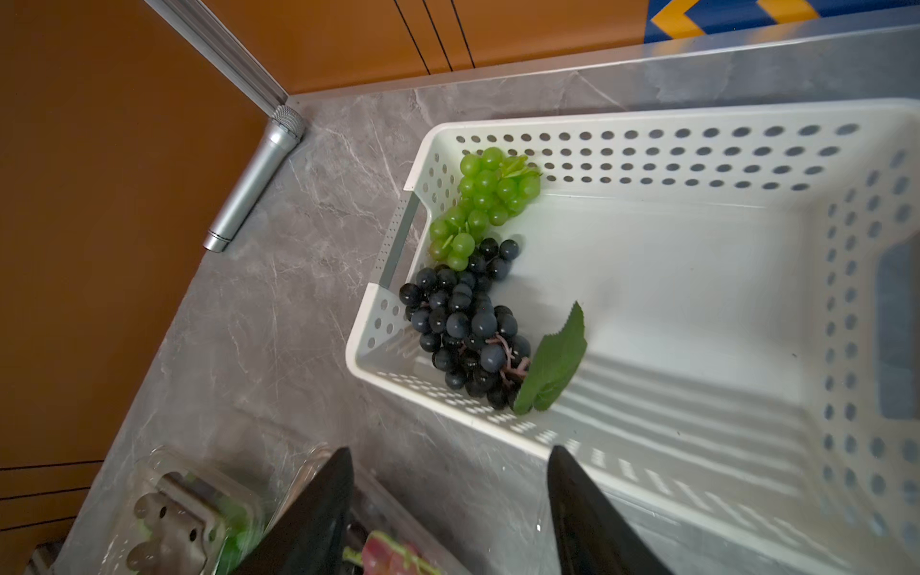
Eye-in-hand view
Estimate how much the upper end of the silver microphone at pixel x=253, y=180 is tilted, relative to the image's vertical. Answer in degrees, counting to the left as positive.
-31
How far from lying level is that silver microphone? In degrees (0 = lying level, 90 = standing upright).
5 degrees
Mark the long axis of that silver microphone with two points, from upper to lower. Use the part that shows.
x=295, y=111 and x=211, y=251
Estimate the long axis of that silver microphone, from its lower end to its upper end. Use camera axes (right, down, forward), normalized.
x=0.54, y=-0.84, z=0.01
